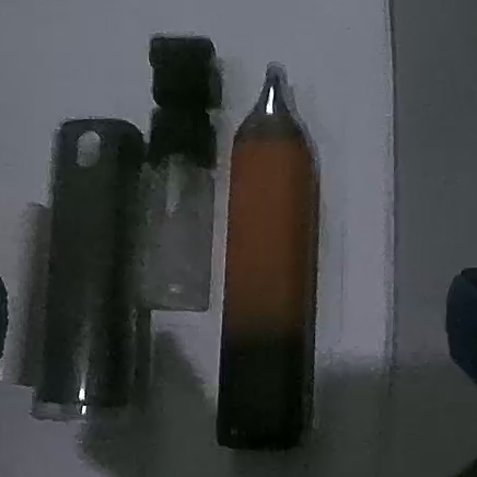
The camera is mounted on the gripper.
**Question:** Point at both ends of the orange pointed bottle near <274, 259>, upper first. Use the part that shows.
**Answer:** <278, 67> and <268, 450>

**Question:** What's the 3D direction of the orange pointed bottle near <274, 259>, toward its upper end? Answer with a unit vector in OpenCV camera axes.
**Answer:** (0.03, -0.98, 0.20)

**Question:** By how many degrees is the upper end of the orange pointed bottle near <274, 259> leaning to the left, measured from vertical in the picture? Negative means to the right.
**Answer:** -1

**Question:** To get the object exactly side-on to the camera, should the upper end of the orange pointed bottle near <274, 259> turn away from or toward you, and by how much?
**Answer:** turn it 11 deg toward me

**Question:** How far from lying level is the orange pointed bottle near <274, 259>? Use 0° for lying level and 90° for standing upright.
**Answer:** 2 deg

